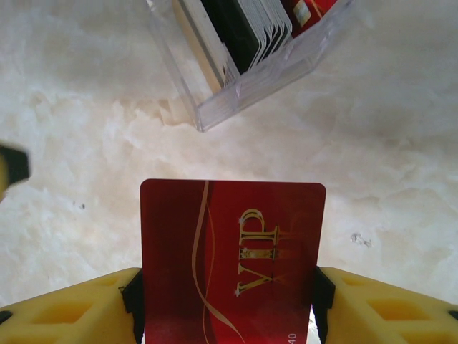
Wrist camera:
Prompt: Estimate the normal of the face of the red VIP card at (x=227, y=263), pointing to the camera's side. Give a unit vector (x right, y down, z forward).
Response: (0.09, 0.13, -0.99)

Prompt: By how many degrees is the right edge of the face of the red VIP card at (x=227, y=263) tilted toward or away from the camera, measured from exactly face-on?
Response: 5 degrees away from the camera.

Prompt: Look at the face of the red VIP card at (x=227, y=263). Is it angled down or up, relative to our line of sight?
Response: Down.

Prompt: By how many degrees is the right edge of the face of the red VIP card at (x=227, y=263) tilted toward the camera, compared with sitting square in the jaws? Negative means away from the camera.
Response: -5

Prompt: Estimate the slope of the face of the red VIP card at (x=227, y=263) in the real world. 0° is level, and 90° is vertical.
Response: 21 degrees.

